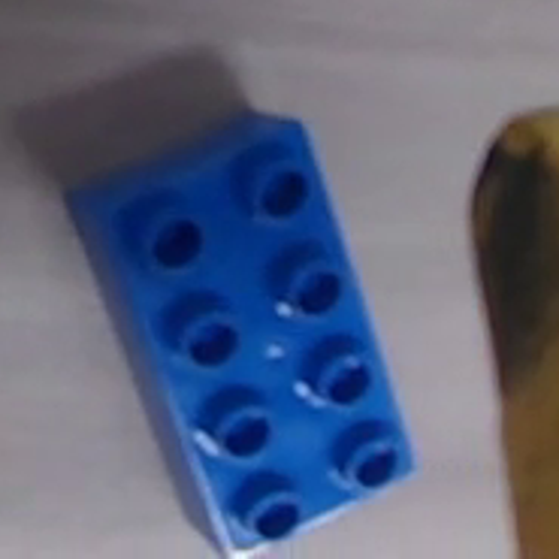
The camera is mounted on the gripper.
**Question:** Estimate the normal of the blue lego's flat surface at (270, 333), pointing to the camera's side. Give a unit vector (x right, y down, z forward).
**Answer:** (0.39, 0.18, -0.90)

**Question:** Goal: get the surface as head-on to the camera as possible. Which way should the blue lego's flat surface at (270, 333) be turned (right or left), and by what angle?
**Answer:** Turn it 23 degrees left.

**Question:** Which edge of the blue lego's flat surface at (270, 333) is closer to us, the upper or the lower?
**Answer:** Upper.

